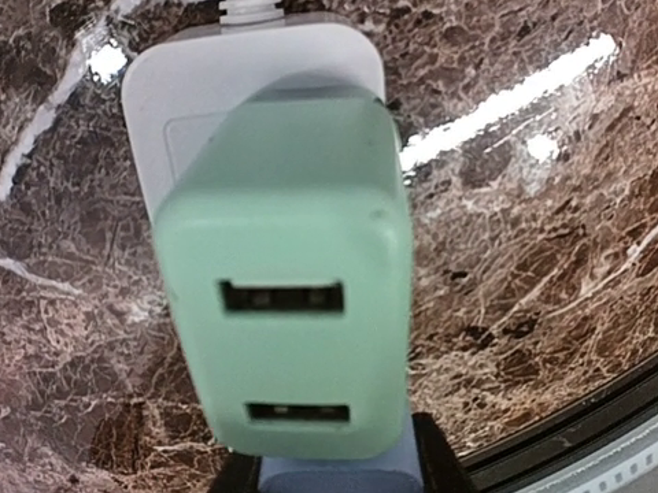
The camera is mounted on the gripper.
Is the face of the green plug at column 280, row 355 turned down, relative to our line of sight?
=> yes
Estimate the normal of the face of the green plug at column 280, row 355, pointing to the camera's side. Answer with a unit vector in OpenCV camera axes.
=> [-0.06, 0.50, -0.86]
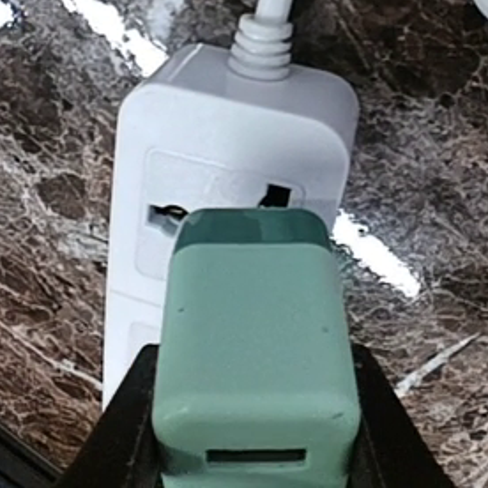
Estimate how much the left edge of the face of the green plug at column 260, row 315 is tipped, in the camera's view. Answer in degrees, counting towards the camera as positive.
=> 3
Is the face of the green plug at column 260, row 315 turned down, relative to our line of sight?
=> no
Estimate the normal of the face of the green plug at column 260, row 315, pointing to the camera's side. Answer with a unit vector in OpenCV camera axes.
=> [0.02, -0.76, -0.65]
